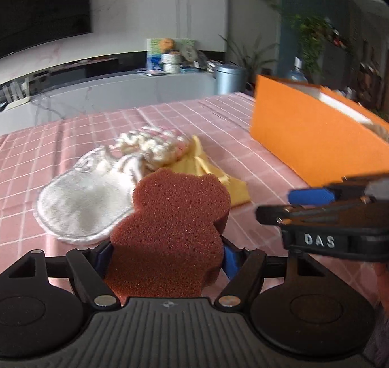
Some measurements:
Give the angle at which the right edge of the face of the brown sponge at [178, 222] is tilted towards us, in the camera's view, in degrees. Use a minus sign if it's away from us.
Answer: -3
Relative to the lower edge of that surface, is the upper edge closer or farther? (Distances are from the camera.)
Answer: Farther
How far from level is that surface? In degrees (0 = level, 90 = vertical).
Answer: 7°
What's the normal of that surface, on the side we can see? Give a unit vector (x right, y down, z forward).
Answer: (0.09, -0.70, -0.71)
